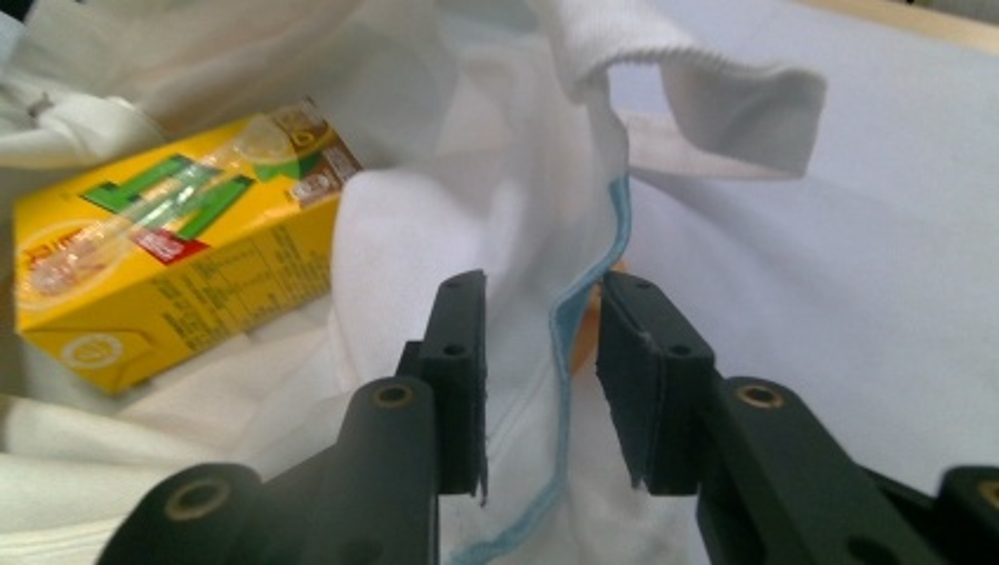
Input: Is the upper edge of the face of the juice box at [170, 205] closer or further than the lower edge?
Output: Further
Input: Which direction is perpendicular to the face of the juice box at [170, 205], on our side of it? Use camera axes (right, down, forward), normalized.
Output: (-0.05, -0.61, -0.79)
